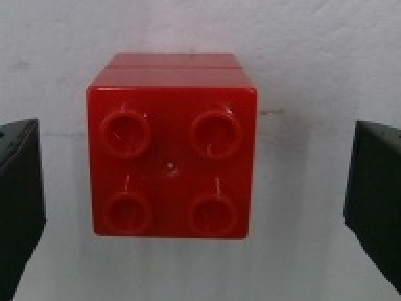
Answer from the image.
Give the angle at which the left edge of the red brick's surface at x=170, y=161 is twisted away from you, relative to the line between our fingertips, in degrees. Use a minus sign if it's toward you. 4
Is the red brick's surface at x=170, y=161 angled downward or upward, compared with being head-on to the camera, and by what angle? 18 degrees down
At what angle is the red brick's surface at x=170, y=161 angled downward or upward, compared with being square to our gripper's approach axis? 4 degrees up
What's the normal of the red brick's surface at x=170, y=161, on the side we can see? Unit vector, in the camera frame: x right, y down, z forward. (0.04, 0.28, -0.96)
